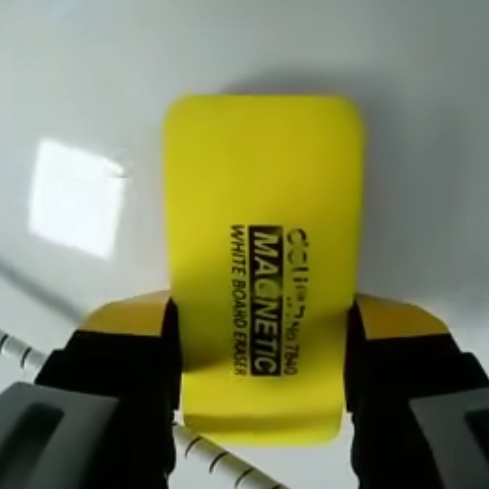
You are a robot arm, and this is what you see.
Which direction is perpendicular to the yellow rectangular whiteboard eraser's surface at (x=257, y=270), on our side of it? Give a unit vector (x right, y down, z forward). (-0.05, 0.30, -0.95)
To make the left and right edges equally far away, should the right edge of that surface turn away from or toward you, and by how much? turn it away from me by 1°
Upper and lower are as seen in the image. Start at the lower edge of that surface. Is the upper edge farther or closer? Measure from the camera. closer
